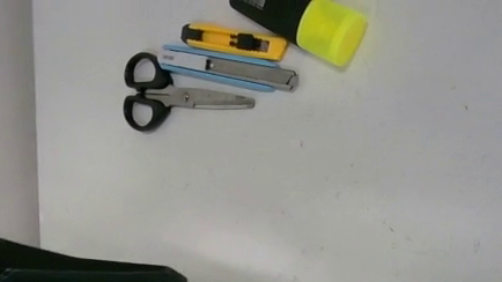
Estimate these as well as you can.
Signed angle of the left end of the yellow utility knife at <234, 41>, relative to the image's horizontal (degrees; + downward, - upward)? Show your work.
Ends: left <181, 32>; right <286, 51>
Result: -10
